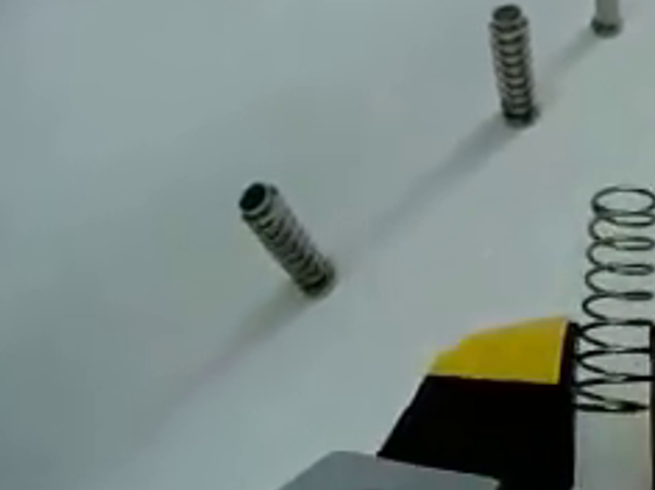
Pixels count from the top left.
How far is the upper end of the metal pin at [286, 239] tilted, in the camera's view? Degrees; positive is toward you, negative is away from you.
50
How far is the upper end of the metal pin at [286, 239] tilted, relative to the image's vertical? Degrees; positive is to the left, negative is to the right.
38
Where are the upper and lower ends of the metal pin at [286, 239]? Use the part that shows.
[247, 187] and [328, 290]
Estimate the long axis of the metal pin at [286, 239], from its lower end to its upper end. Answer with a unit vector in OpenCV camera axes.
[-0.36, -0.50, -0.79]
